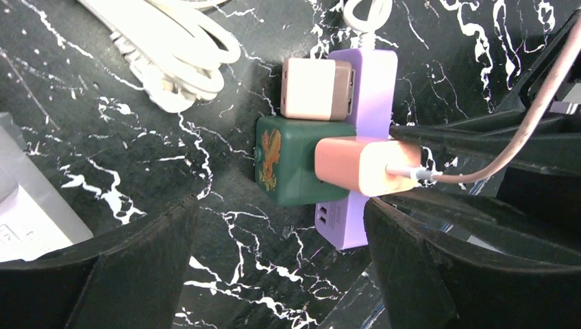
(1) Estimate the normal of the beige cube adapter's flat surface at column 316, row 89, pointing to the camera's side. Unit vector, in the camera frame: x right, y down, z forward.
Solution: [0.23, 0.22, -0.95]
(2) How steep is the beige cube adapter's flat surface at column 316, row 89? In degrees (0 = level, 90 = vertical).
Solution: 12 degrees
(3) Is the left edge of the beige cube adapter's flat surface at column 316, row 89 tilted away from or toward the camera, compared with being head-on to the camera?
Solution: toward the camera
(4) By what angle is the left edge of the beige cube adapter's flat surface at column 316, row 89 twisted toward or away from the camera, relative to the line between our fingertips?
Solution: toward the camera by 12 degrees
